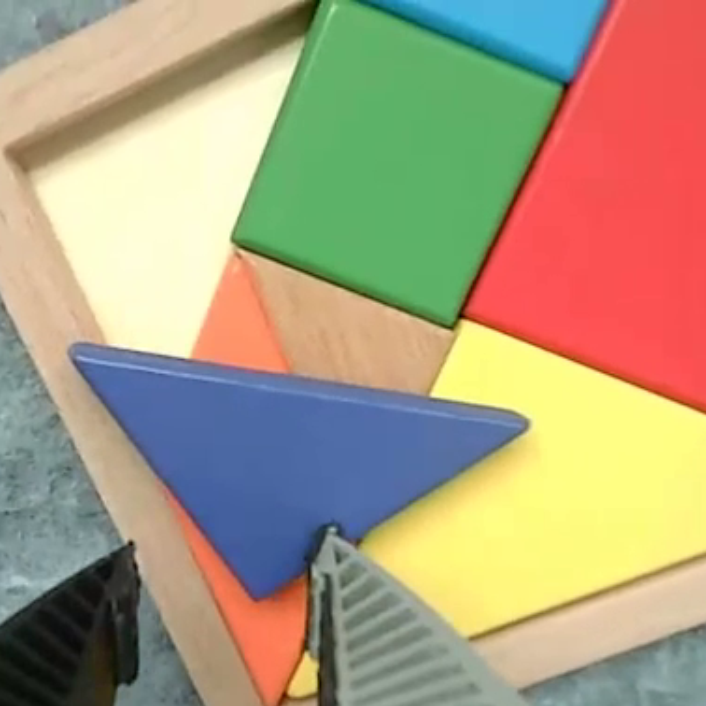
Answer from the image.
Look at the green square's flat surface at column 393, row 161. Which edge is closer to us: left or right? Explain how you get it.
Normal (right, down, forward): [0.14, 0.14, -0.98]
Result: Left.

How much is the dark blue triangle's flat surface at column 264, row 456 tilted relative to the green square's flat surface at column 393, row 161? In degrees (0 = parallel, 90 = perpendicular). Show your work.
Normal (right, down, forward): [0.09, 0.29, -0.95]
Other normal: [0.14, 0.14, -0.98]
Result: 9 degrees.

